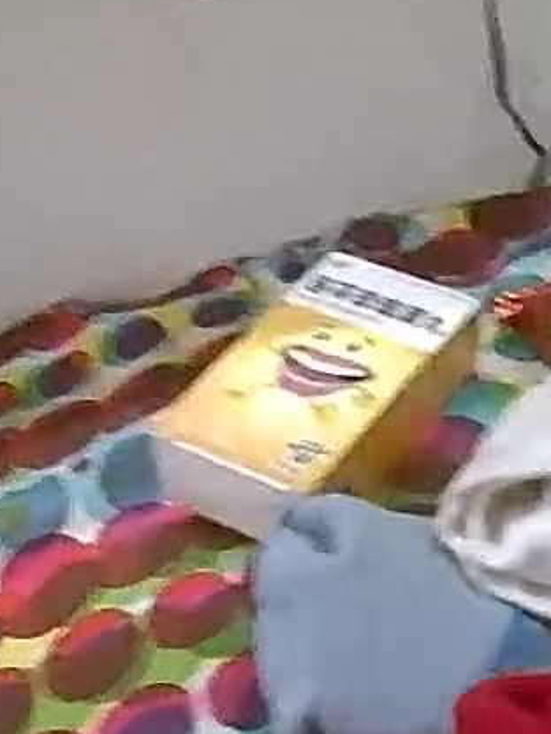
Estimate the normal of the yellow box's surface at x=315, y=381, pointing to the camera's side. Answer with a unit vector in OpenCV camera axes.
(-0.11, -0.73, -0.68)
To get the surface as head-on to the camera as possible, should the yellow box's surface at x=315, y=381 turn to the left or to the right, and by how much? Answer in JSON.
{"turn": "right", "degrees": 6}
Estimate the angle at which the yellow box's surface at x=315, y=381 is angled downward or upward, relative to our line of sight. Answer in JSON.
{"direction": "up", "degrees": 46}
